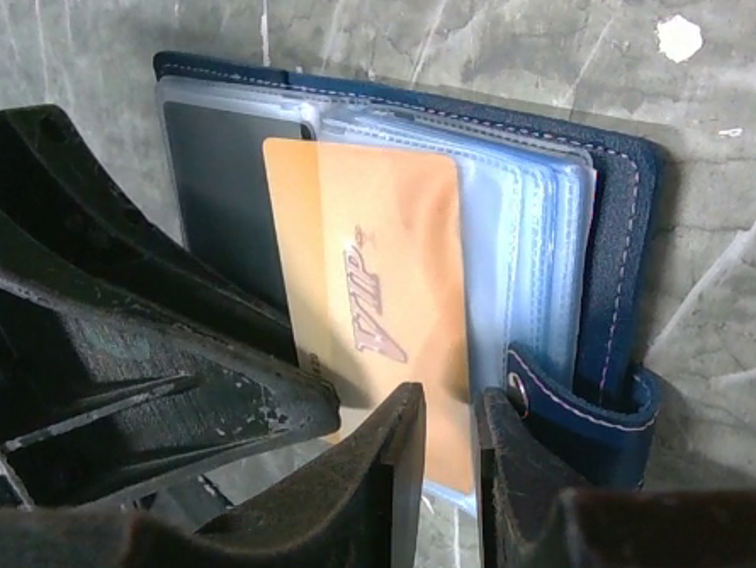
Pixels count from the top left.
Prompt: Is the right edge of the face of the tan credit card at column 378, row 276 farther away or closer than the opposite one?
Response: closer

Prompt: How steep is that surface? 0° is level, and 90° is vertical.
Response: 10°

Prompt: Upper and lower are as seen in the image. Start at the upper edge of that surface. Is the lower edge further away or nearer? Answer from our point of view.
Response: further away

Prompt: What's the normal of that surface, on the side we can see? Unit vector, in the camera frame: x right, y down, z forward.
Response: (-0.64, 0.35, -0.69)

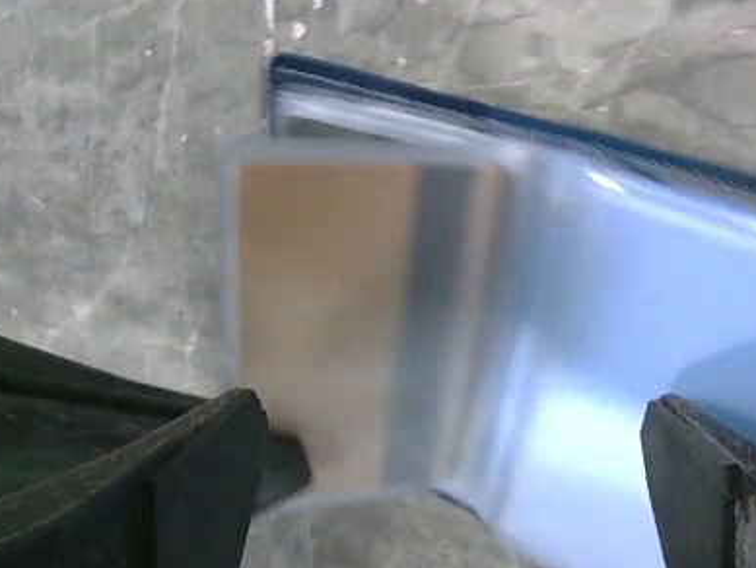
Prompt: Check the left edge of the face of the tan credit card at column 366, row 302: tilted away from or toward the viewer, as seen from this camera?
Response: toward

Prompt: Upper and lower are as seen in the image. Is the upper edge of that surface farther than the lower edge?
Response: no

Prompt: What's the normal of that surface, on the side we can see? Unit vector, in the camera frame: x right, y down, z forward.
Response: (0.35, 0.44, -0.83)

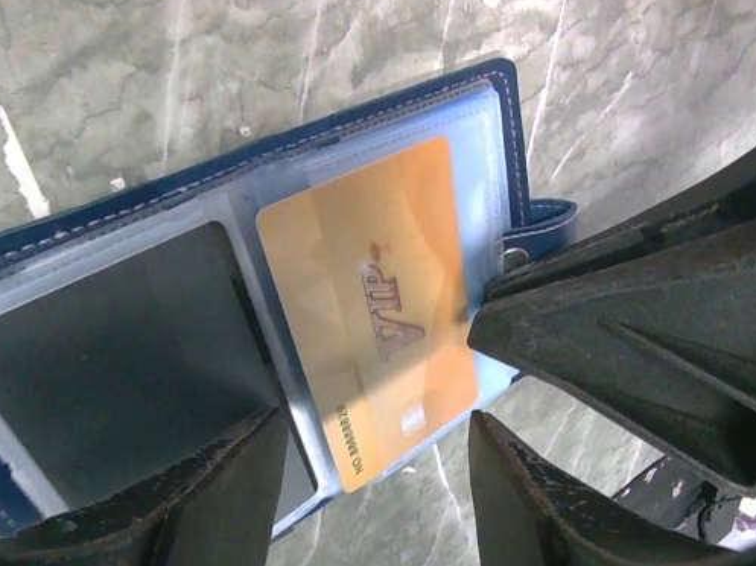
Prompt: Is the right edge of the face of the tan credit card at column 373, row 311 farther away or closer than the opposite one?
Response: farther away

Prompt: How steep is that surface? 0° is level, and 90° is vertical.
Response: 1°

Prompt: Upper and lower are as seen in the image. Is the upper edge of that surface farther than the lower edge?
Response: no

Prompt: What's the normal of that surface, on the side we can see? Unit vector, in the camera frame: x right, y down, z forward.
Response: (0.56, 0.27, -0.78)

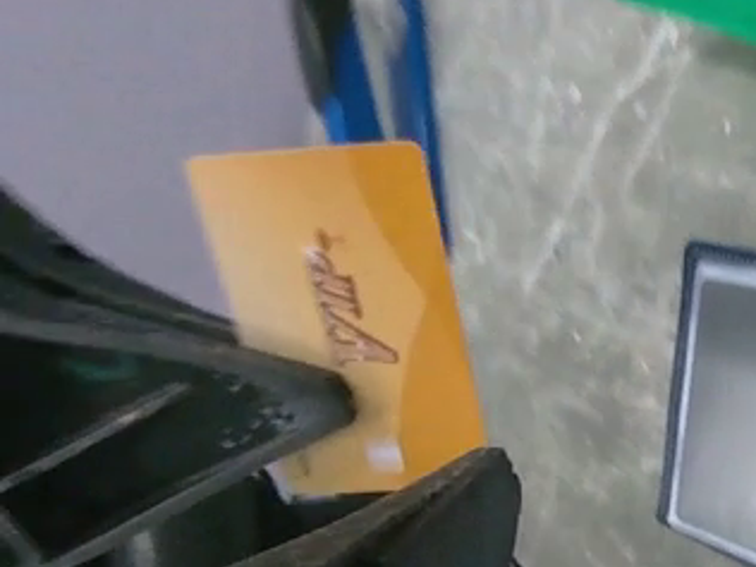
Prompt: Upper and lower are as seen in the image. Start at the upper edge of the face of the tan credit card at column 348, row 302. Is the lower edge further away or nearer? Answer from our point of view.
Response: further away

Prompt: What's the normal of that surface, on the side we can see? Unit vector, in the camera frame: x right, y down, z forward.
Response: (-0.40, 0.29, -0.87)

